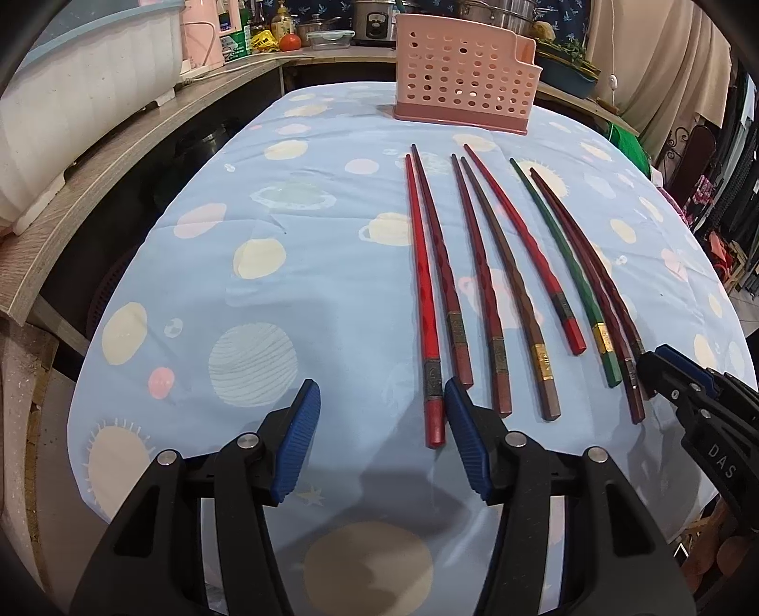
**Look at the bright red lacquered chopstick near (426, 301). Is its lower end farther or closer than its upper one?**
Closer

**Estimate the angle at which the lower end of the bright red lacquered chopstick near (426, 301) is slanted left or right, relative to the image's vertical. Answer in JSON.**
{"direction": "right", "degrees": 6}

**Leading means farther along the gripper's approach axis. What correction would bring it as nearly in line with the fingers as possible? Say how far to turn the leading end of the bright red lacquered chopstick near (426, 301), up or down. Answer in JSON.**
{"turn": "down", "degrees": 41}

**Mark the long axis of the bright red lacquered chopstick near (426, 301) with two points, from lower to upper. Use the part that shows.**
(436, 448) and (407, 154)

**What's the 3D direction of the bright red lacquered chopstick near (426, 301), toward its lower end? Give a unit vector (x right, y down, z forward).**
x=-0.01, y=0.83, z=-0.56

